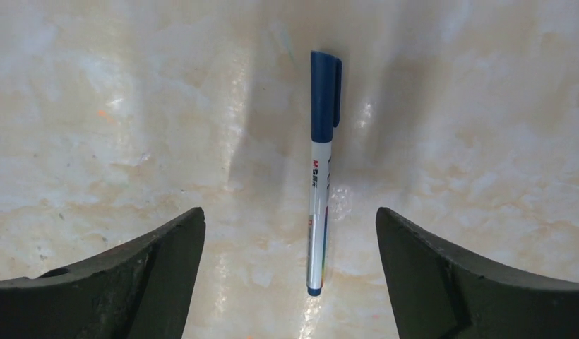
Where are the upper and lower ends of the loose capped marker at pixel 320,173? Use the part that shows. 327,51 and 314,295
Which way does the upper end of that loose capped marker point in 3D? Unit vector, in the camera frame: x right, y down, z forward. [0.01, -0.91, -0.41]
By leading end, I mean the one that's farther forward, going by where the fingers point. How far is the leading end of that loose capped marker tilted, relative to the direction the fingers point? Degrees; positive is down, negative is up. -65
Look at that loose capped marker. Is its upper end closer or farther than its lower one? Closer.
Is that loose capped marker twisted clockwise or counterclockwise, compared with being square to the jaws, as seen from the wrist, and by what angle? 1° clockwise.
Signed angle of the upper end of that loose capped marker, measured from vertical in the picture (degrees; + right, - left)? 3
